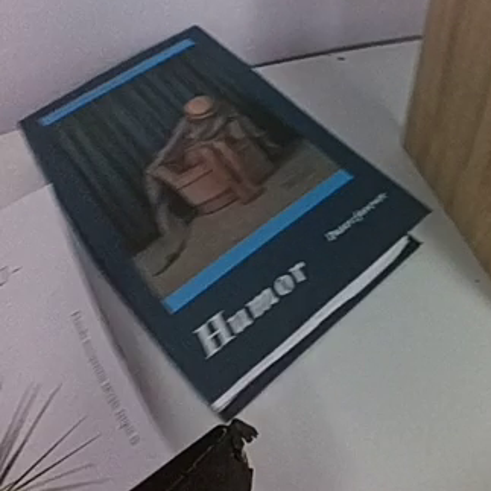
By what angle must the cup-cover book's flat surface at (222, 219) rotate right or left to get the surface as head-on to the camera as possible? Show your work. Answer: Normal (right, down, forward): (-0.12, -0.55, -0.83)
Result: turn it right by 11 degrees
